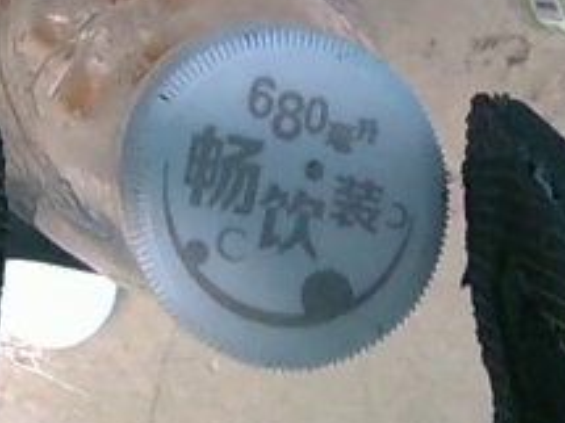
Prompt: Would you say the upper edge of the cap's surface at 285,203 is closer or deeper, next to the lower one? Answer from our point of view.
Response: closer

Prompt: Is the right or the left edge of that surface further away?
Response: right

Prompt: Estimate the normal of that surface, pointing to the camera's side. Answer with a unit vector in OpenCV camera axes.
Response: x=0.18, y=0.23, z=-0.96

